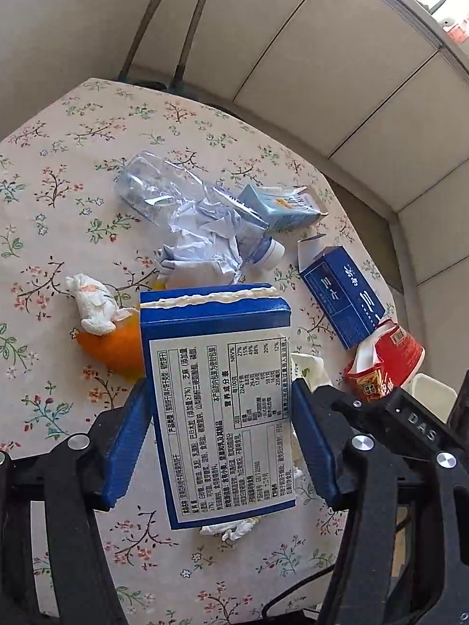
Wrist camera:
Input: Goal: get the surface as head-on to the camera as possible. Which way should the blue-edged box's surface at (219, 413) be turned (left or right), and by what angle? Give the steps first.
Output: Normal (right, down, forward): [0.28, 0.00, -0.96]
Result: turn it 14° left
